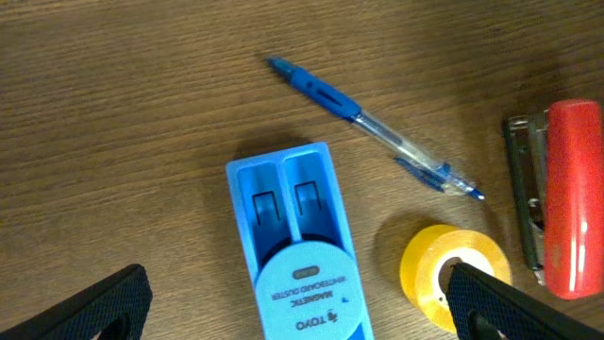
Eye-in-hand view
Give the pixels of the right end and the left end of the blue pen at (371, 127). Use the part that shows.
(479, 204) and (269, 56)
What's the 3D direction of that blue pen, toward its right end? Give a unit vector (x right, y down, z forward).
[0.83, 0.55, 0.09]
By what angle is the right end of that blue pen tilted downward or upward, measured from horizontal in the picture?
35° downward
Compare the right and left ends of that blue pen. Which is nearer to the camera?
the left end
